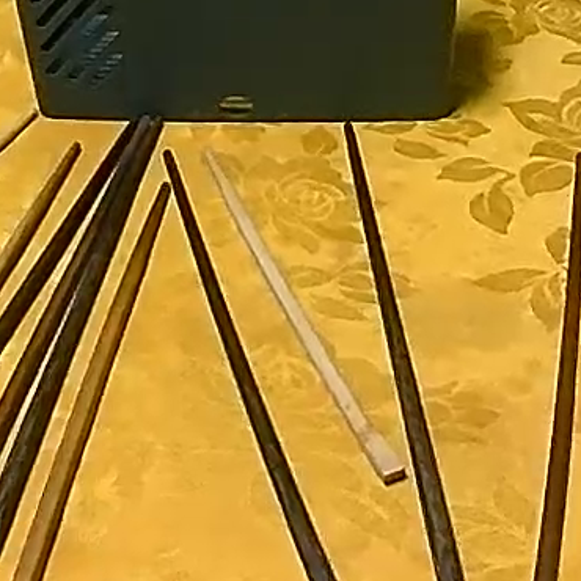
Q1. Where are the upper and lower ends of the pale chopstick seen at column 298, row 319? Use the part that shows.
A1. column 205, row 150 and column 396, row 483

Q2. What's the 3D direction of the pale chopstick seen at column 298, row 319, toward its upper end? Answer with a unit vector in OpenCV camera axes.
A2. (-0.36, -0.65, 0.67)

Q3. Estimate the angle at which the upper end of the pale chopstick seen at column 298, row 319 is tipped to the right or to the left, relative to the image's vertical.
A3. 30° left

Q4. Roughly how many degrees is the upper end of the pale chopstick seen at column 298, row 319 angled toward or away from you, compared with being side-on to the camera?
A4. 42° away

